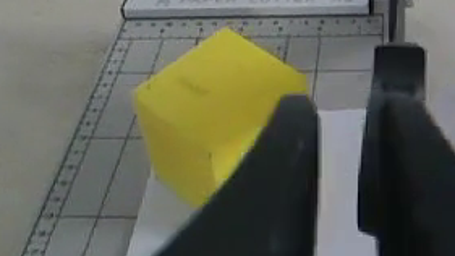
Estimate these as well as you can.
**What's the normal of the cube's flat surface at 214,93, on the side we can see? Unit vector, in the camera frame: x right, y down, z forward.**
[-0.15, -0.66, -0.74]

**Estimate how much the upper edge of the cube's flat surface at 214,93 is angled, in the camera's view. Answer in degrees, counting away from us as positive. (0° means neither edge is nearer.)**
44

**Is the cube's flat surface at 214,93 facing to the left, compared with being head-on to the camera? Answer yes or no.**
yes

